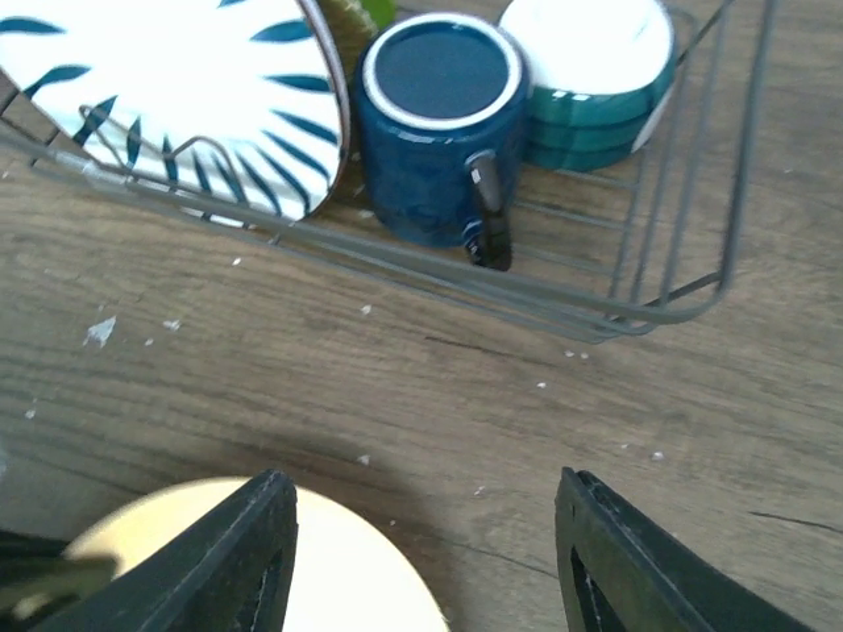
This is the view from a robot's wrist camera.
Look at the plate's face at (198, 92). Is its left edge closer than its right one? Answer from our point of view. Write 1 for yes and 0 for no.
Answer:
0
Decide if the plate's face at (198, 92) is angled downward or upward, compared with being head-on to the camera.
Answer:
down
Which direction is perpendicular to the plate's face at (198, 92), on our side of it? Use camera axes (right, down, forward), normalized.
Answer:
(-0.33, 0.78, -0.54)
